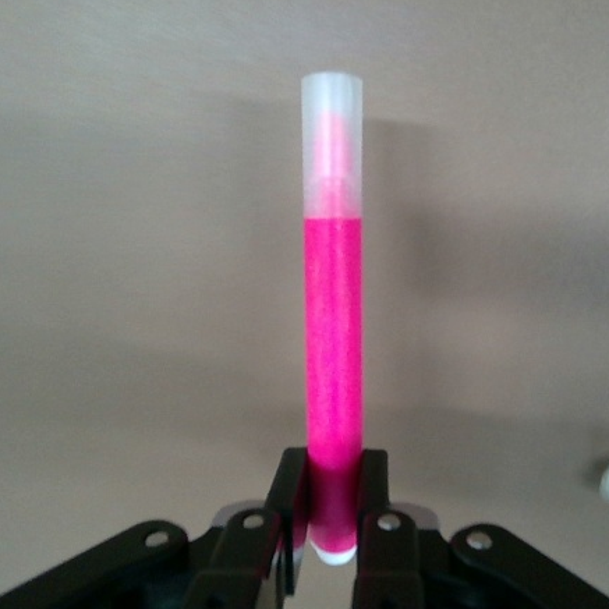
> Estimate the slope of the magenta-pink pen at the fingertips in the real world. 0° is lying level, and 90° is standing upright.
9 deg
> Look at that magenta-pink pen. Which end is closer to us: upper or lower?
the upper end
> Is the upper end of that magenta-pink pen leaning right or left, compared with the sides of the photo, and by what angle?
left by 1 deg
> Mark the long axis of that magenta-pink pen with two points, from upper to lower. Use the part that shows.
(x=331, y=72) and (x=336, y=563)
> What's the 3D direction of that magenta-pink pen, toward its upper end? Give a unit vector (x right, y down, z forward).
[-0.02, -0.99, -0.14]
